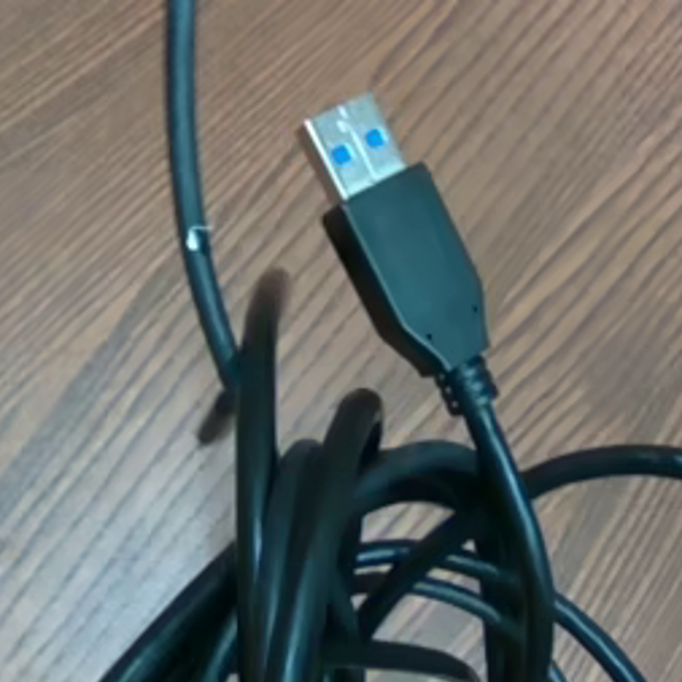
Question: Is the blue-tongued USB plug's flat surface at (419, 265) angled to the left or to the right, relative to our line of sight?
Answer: Right.

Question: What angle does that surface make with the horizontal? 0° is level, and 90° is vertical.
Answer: 24°.

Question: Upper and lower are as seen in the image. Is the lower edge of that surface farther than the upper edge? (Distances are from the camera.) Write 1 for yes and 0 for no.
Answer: 0

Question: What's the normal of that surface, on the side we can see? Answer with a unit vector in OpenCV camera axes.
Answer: [0.31, -0.13, -0.94]

